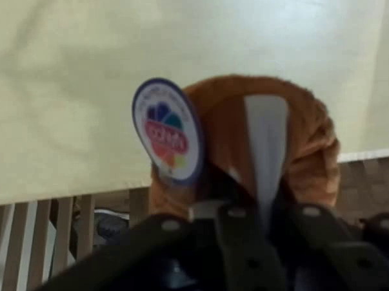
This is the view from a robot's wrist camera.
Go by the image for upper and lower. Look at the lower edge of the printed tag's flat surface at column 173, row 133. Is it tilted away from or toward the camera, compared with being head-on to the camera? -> away
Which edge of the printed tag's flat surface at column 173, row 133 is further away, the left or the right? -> left
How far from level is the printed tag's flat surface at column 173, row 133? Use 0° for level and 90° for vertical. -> 50°
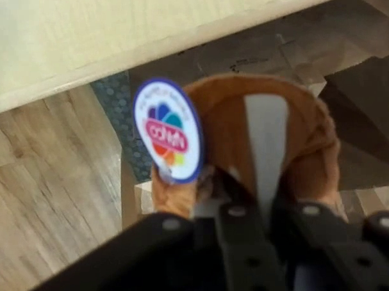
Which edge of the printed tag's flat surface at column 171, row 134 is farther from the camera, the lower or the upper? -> lower
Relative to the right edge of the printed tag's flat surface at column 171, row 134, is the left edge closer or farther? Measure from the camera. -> farther
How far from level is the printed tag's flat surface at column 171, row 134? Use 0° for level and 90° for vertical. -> 52°
